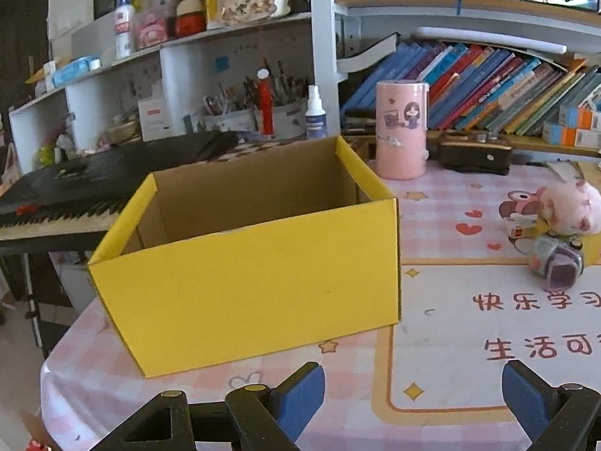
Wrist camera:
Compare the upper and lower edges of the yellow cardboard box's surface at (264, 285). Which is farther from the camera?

lower

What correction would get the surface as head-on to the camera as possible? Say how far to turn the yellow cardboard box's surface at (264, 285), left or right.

turn it 4 degrees left

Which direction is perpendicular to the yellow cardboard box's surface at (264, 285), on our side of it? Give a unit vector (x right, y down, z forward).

[0.12, 0.44, -0.89]

